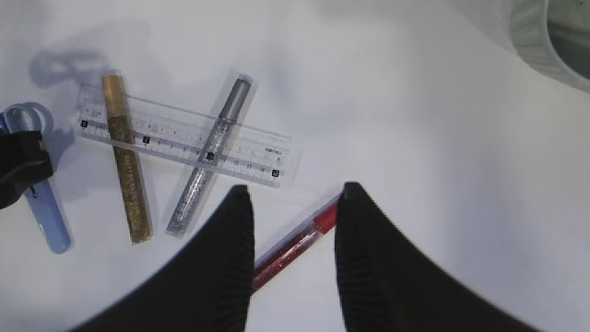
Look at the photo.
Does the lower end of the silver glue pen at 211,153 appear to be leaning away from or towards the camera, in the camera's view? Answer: Away from the camera
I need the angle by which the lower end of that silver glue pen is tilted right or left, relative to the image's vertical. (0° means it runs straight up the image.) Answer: 24° left
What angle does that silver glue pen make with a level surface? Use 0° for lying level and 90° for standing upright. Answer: 1°
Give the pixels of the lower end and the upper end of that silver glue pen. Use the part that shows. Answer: 173,236 and 246,76
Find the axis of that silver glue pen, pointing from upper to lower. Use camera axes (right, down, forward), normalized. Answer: x=-0.42, y=0.88, z=0.23
